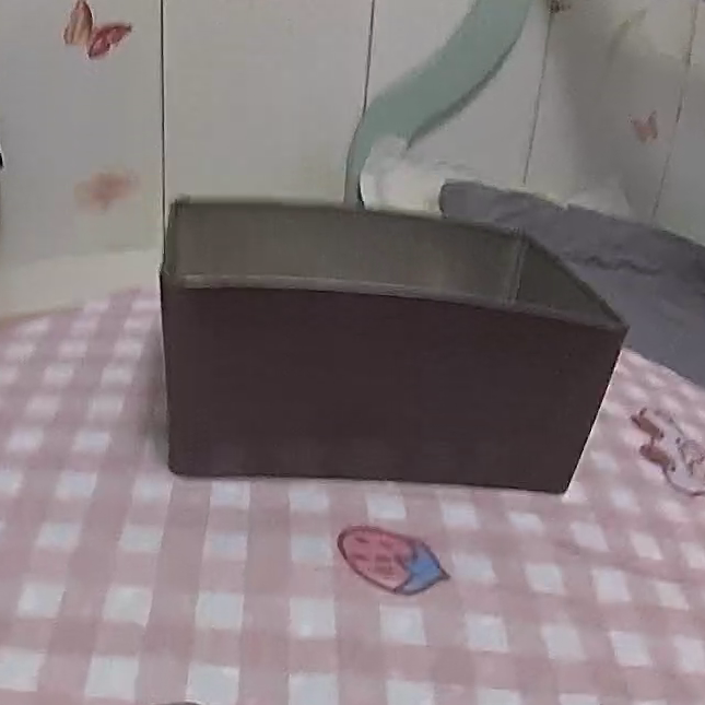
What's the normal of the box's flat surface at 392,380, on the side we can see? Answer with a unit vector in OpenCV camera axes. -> x=0.18, y=0.46, z=-0.87
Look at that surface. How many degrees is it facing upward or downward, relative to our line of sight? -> 31° down
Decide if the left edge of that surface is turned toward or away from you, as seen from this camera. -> Toward
